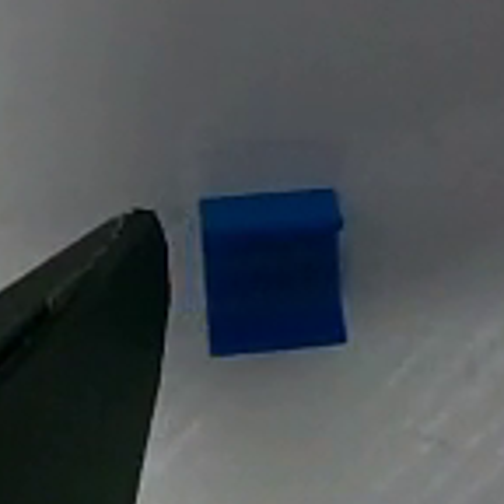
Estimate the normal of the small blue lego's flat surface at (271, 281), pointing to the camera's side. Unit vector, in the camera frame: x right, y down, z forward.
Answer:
(0.02, 0.33, -0.95)
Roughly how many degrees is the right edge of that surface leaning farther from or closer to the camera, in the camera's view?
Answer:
farther from the camera by 2 degrees
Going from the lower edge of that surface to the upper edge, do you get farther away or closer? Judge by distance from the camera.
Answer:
closer
